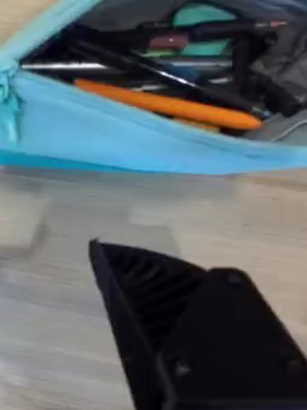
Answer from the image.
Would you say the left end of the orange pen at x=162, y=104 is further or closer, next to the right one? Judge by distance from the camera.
closer
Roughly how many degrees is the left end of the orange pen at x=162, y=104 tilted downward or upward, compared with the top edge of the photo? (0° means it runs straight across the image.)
13 degrees up
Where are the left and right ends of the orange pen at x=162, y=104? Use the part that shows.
x=74, y=84 and x=260, y=126
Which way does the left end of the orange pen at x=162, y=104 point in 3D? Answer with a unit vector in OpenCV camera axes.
x=-0.93, y=-0.23, z=-0.30
